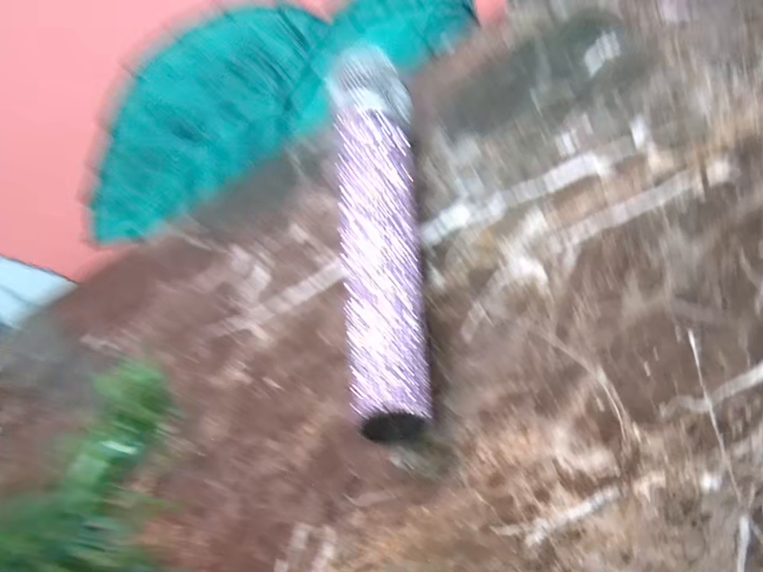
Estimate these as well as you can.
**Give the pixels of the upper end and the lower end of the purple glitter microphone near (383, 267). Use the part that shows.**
(371, 47) and (393, 442)

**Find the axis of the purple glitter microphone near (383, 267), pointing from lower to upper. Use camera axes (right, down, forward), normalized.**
[-0.01, -0.75, 0.66]

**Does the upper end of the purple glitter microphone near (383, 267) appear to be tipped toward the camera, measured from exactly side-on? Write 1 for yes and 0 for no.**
0

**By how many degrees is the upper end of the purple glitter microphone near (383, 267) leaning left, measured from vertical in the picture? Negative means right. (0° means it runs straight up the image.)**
3

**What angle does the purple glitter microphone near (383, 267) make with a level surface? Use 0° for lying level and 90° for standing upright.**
3 deg.

